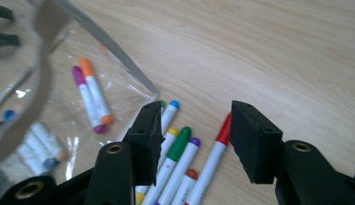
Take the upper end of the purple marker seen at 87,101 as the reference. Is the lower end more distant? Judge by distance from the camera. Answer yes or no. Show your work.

Ends: lower 100,133; upper 74,66
Axis, upper to lower (right, down, forward): (0.49, 0.78, -0.39)
Result: No

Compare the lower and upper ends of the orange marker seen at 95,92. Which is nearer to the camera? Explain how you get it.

Ends: upper 82,57; lower 108,124
Axis, lower to upper (right, down, forward): (-0.47, -0.79, 0.39)
Result: Lower

